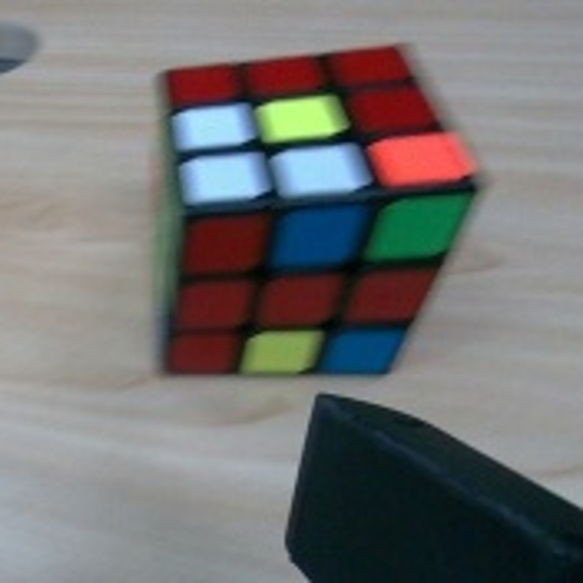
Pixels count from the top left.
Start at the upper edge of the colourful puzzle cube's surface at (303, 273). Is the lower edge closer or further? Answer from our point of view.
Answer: Further
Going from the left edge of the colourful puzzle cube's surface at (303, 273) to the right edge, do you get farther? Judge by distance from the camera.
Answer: Yes
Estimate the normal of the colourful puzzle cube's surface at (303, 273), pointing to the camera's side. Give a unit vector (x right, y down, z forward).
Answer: x=0.20, y=0.68, z=-0.70
